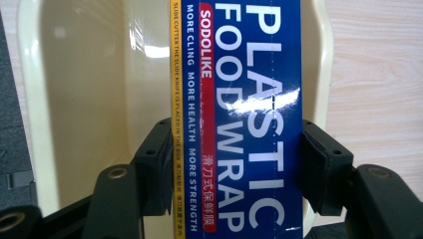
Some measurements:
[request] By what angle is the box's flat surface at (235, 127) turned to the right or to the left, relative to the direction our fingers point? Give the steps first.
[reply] Normal (right, down, forward): (0.08, 0.00, -1.00)
Fingers: (0.00, -0.30, 0.95)
Result: Right by 5 degrees.
